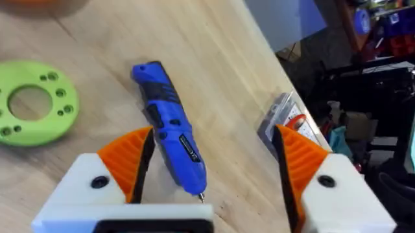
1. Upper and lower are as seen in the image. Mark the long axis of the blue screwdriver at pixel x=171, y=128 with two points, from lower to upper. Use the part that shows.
x=197, y=196 and x=146, y=61
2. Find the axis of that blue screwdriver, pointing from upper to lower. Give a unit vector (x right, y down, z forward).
(0.32, 0.93, 0.19)
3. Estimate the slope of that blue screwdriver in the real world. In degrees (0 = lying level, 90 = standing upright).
0°
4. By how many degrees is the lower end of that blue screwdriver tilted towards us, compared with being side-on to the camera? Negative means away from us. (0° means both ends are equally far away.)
-12
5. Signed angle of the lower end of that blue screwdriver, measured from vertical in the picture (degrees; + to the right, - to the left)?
21
